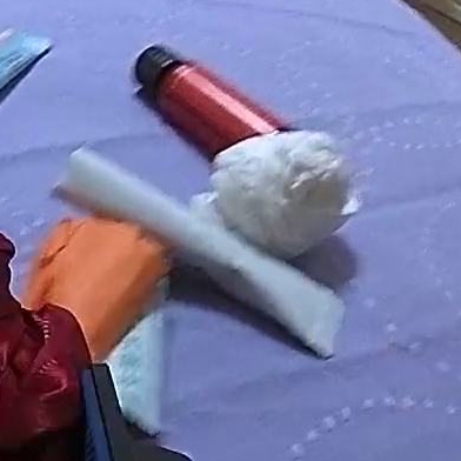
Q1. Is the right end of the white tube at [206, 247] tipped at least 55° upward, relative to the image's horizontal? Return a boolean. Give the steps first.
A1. Ends: right [344, 333]; left [66, 163]
Result: false

